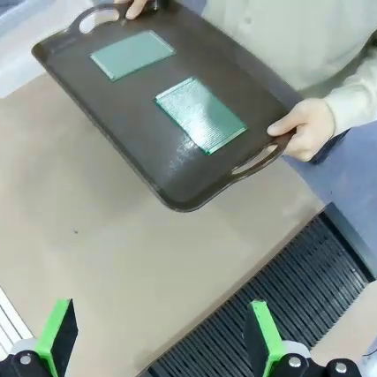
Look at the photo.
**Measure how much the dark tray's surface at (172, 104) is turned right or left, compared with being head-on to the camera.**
Right by 6°

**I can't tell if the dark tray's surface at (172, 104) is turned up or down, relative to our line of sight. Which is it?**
Up

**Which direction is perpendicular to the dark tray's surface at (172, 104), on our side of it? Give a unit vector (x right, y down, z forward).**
[0.13, -0.42, -0.90]

